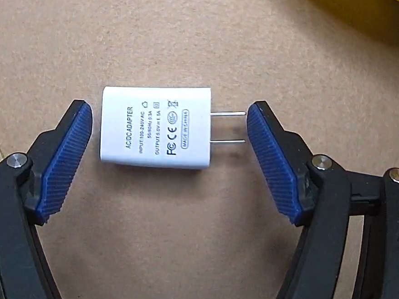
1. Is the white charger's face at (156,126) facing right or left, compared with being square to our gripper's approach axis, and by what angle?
6° left.
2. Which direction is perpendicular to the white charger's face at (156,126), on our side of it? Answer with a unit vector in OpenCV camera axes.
(0.02, 0.12, -0.99)
